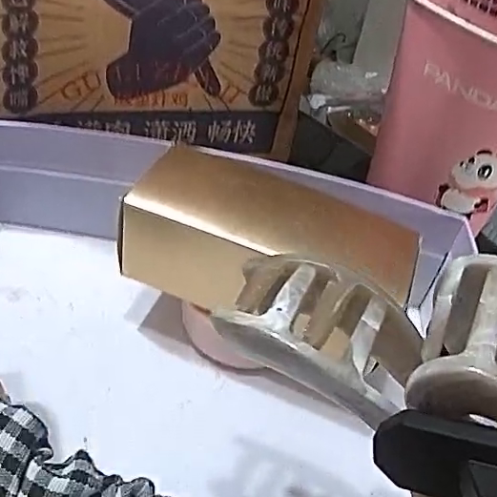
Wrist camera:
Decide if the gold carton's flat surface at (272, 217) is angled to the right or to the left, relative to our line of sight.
To the right
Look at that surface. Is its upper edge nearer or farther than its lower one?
Farther
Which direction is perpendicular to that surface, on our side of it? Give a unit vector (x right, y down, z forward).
(0.17, -0.71, -0.68)
